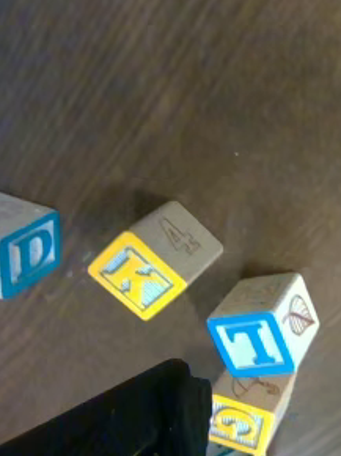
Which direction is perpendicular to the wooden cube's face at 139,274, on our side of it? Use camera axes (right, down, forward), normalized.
x=-0.51, y=0.42, z=-0.76
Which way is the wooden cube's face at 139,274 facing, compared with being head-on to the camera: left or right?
Left
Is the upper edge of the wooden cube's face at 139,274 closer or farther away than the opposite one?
Closer
